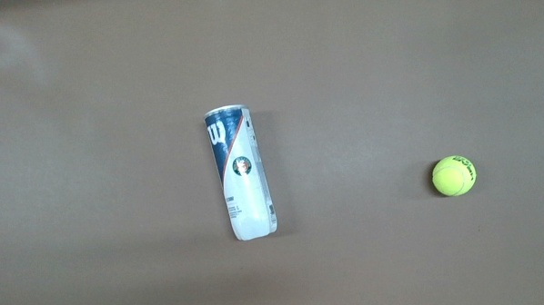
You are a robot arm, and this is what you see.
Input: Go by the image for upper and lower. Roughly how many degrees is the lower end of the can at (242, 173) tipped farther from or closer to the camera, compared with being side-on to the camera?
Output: 3 deg closer
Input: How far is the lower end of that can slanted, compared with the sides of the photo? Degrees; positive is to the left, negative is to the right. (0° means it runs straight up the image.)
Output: -13
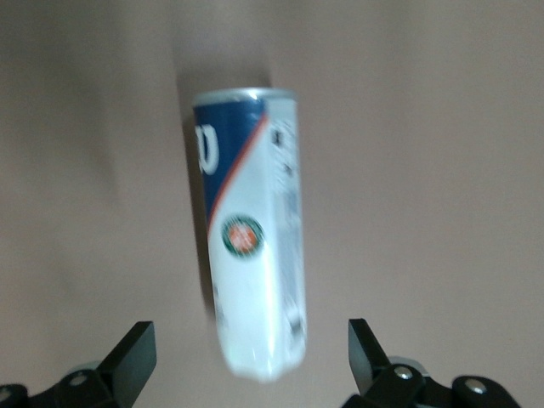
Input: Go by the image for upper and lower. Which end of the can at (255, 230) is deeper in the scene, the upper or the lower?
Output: lower
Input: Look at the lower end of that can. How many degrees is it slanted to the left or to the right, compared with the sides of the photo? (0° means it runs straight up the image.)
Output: 7 deg right
